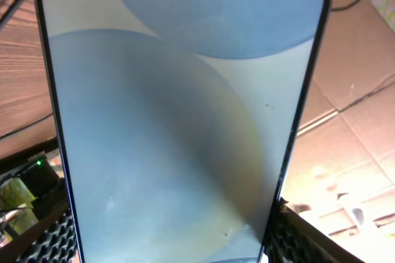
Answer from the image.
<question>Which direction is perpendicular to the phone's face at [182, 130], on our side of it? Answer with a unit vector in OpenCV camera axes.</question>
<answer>[0.10, 0.39, -0.92]</answer>
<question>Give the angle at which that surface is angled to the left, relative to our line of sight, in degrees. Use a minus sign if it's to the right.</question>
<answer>-3</answer>
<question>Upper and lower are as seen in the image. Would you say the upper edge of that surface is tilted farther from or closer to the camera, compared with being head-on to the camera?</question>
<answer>closer</answer>
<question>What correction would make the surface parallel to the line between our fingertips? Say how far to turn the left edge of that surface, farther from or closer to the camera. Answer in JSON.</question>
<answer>{"turn": "closer", "degrees": 2}</answer>
